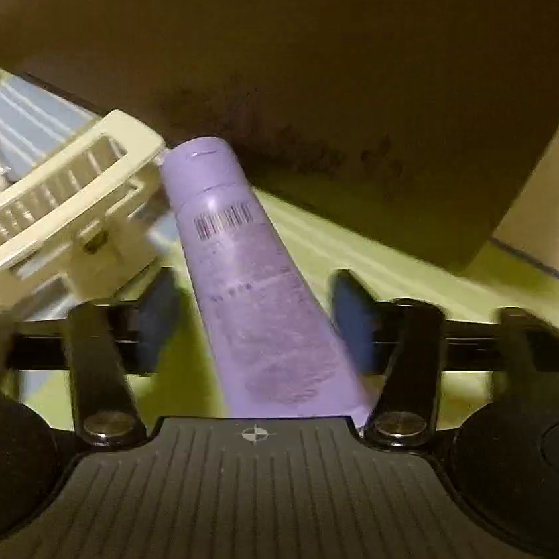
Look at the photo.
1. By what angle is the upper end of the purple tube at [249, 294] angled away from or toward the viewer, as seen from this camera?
35° away
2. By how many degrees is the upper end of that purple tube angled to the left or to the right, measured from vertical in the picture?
19° left
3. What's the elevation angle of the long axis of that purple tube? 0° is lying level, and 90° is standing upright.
7°
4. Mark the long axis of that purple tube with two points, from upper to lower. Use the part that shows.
[198, 137] and [302, 448]
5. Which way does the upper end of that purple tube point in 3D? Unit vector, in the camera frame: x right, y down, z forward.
x=-0.31, y=-0.80, z=0.52
